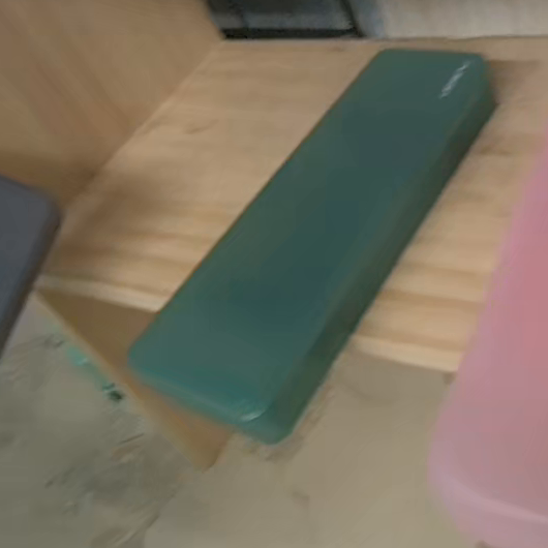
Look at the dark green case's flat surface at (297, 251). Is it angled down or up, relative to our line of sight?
up
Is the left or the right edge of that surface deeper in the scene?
left
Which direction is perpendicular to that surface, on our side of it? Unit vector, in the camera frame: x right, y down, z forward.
[-0.40, -0.63, -0.67]
